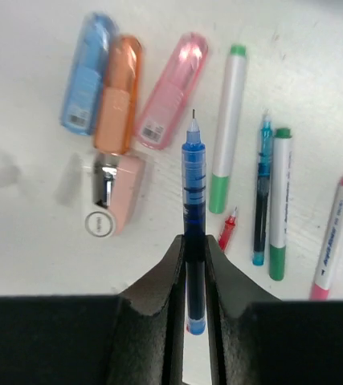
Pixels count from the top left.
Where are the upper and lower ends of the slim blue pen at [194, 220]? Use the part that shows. [192, 110] and [197, 334]
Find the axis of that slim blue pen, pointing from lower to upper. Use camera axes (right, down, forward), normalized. [-0.05, -0.92, -0.39]
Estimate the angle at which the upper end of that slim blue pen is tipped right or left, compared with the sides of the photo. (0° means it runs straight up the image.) Left by 1 deg
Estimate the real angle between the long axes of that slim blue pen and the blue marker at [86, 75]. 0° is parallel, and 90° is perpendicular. 21 deg
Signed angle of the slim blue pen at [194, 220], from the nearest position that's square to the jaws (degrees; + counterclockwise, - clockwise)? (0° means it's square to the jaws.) 1
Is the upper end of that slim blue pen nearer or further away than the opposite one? Nearer
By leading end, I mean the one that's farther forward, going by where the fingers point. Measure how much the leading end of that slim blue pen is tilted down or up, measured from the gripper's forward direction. Up by 63 deg
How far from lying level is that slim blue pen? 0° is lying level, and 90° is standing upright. 8 deg
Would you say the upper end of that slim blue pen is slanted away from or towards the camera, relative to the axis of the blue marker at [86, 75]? Towards the camera
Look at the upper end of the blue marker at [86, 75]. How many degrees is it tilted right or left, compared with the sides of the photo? Right by 13 deg
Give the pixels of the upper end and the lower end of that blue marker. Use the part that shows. [101, 13] and [73, 132]
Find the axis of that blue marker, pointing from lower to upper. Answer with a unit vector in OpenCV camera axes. [0.29, -0.93, -0.24]
